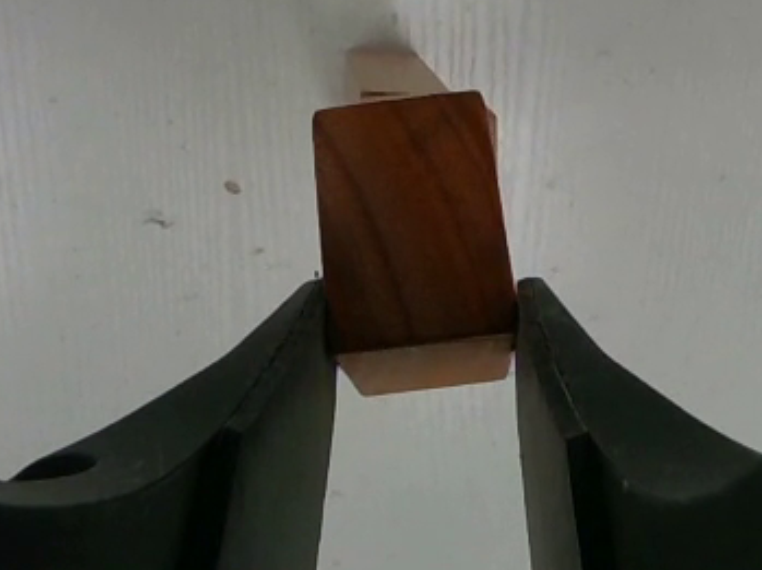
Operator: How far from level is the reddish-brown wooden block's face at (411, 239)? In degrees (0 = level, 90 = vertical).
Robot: 34 degrees
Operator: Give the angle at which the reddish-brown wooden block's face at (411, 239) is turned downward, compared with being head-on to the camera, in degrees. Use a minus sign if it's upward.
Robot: -13
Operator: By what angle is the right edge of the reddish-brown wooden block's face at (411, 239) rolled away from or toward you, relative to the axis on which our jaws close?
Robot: away by 3 degrees
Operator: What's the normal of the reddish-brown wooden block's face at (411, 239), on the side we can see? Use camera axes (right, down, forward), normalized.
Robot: x=-0.05, y=-0.17, z=-0.98
